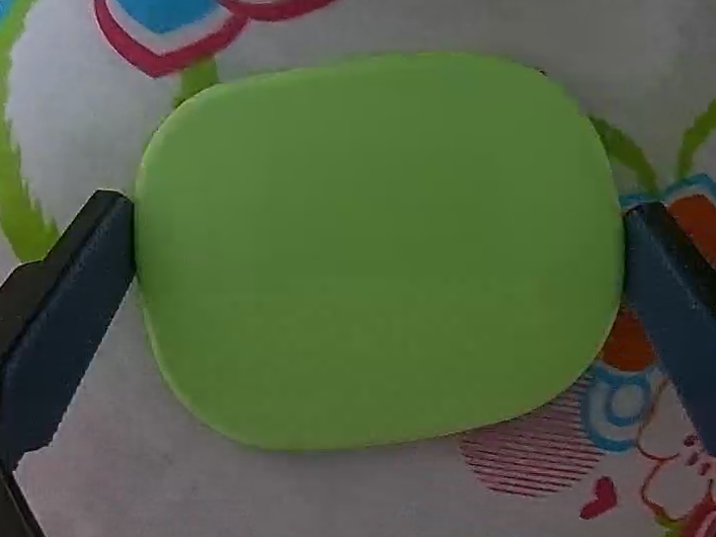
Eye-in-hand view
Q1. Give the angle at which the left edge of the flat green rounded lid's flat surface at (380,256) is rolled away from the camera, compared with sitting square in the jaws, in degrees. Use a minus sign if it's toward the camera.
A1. 1

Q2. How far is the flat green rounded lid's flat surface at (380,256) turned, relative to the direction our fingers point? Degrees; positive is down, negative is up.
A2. -30

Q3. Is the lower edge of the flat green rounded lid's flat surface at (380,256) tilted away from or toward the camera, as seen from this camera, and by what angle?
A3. away from the camera by 6°

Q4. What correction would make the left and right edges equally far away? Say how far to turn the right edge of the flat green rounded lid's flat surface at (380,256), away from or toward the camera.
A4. 0°

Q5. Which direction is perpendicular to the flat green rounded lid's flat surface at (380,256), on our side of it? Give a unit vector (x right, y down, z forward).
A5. (-0.03, 0.13, -0.99)

